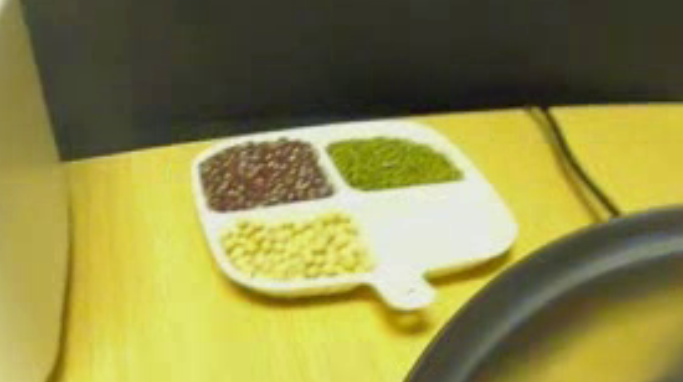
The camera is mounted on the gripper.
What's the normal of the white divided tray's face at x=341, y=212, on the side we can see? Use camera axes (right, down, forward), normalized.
(0.02, -0.82, -0.57)
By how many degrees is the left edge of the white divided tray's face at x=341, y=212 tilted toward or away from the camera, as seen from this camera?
2 degrees toward the camera
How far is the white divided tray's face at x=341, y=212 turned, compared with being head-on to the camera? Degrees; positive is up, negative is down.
54
